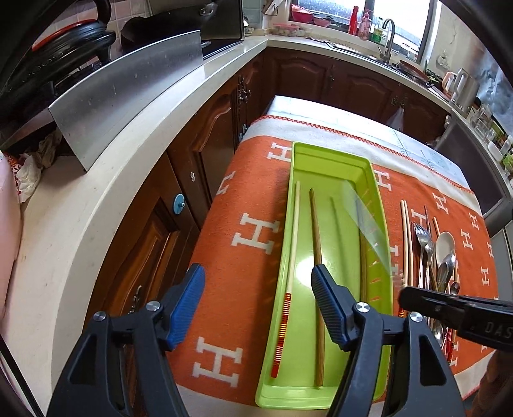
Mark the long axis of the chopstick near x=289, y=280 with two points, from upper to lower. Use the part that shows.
x=298, y=181 and x=274, y=377
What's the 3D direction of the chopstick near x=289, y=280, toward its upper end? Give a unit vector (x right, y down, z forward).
(0.17, -0.82, 0.55)
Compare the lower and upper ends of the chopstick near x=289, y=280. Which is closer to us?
lower
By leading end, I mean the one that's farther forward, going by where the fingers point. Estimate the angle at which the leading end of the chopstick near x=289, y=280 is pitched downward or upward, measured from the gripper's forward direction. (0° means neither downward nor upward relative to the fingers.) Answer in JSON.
{"direction": "up", "degrees": 44}
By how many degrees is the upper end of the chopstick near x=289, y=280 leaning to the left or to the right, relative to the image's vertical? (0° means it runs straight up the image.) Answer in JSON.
{"direction": "right", "degrees": 7}
